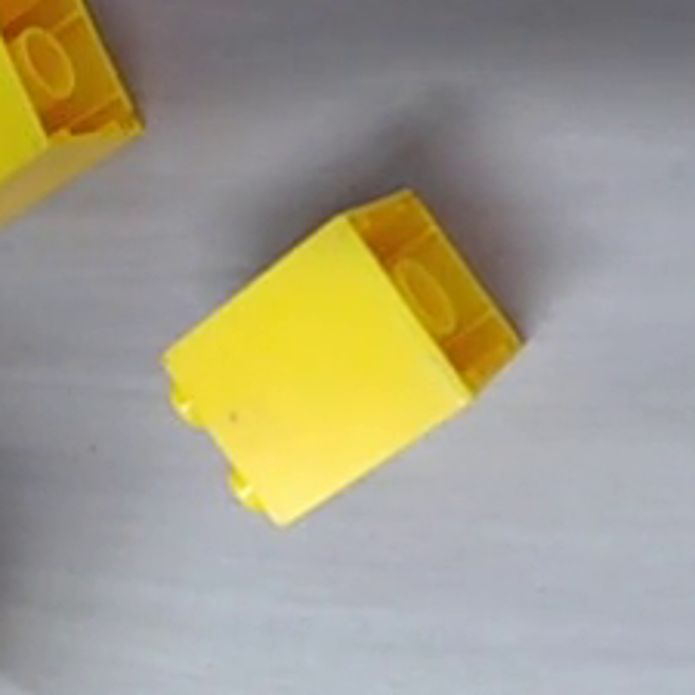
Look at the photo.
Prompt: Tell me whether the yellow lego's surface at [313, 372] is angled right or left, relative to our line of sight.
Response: Left

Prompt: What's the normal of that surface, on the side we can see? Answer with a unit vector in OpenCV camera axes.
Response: [-0.34, 0.23, -0.91]

